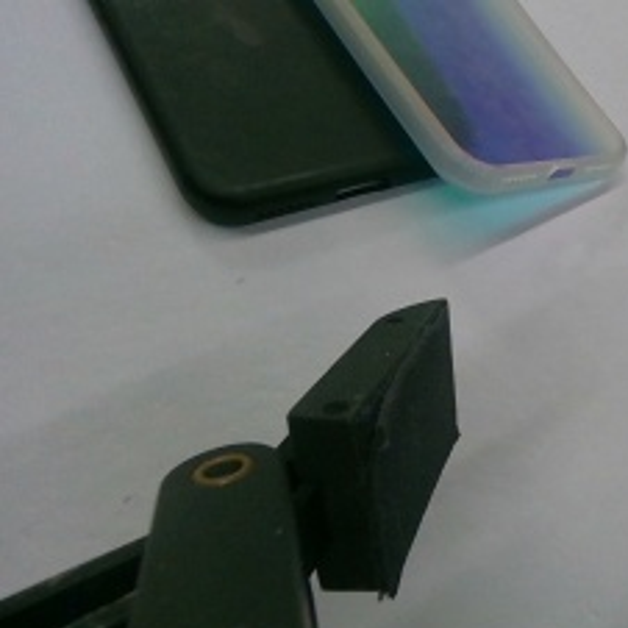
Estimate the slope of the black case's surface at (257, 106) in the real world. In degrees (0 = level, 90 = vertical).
1 degree
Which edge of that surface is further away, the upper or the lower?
upper
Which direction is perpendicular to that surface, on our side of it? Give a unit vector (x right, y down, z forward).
[-0.03, -0.44, -0.90]
